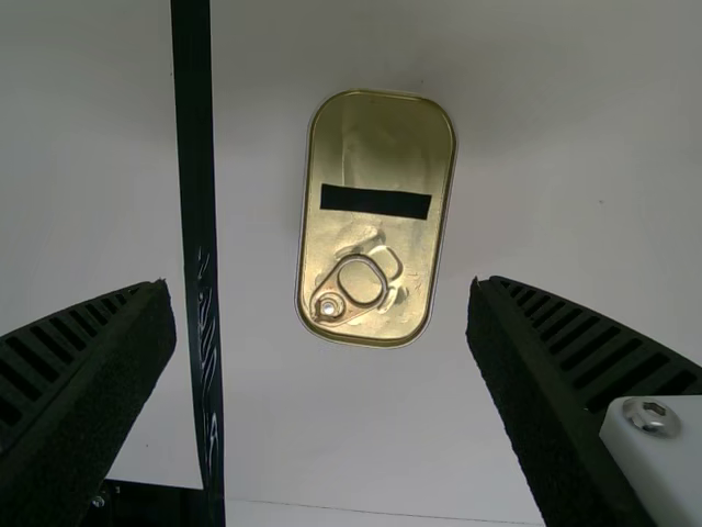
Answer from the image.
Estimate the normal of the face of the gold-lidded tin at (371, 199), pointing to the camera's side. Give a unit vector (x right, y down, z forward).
(-0.08, 0.24, -0.97)
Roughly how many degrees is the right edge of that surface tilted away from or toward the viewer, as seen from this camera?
2 degrees toward the viewer
